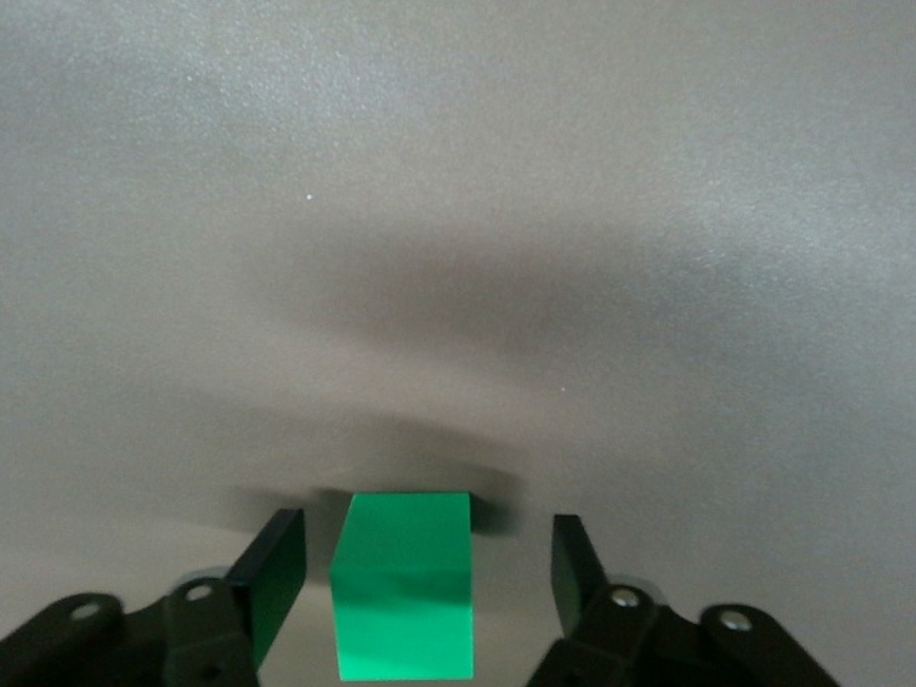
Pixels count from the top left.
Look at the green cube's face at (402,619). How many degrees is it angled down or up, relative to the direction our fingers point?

down by 7°

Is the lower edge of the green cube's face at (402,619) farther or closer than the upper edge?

farther

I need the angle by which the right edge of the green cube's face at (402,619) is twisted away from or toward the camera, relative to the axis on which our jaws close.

away from the camera by 1°

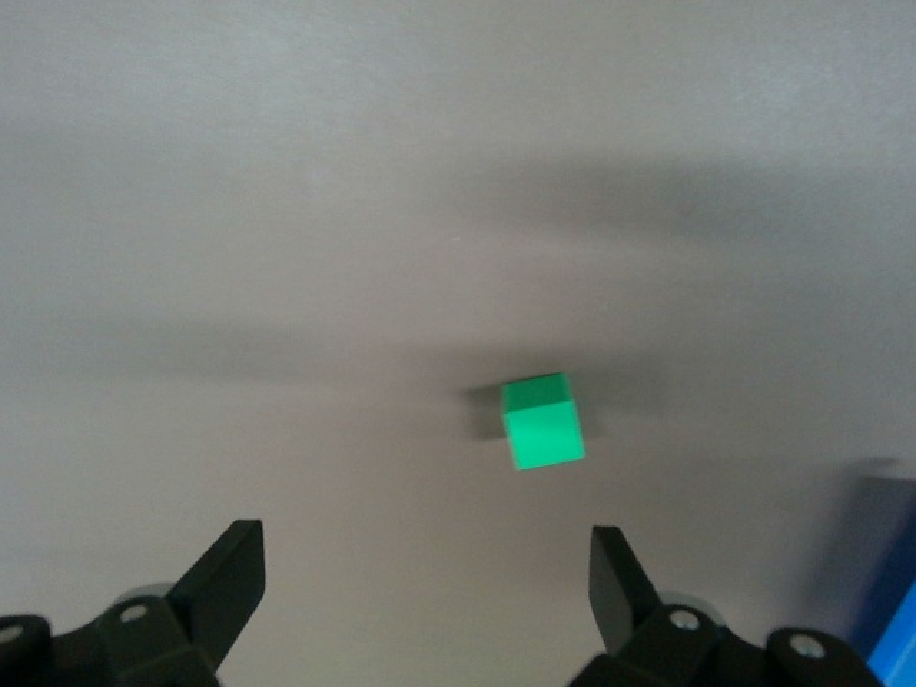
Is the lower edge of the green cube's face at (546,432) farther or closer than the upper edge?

farther

